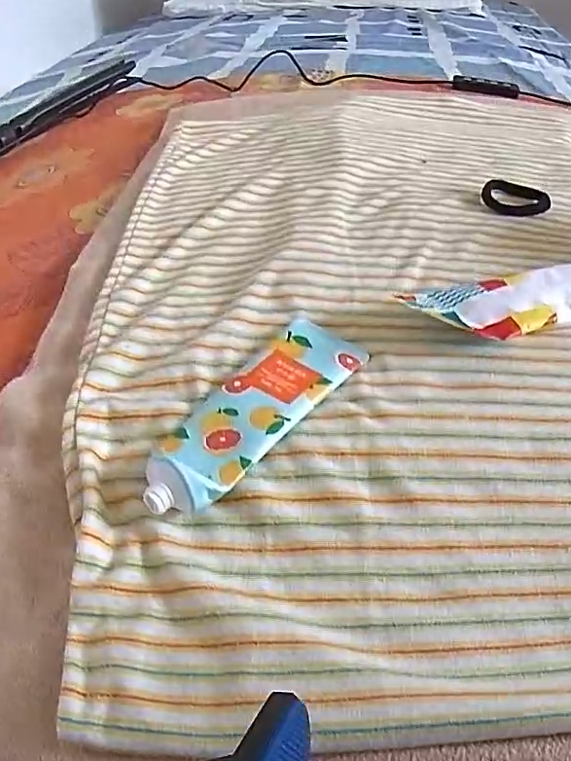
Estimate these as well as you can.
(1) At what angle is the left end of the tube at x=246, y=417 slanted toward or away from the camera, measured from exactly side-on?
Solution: 33° toward the camera.
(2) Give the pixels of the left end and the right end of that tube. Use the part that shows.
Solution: x=149, y=511 and x=349, y=329
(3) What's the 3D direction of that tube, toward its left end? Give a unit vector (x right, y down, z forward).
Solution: [-0.62, 0.53, -0.59]
